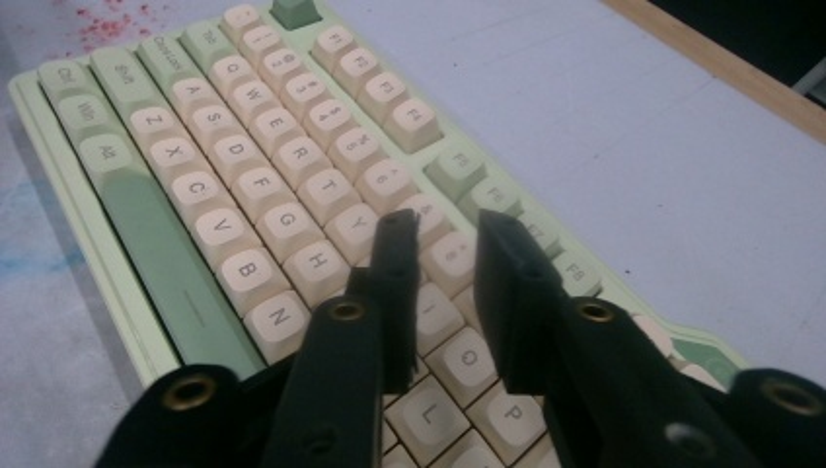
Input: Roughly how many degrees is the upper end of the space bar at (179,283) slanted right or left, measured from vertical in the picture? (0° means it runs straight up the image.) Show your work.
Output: Ends: upper (117,175); lower (237,383)
Result: 30 deg left
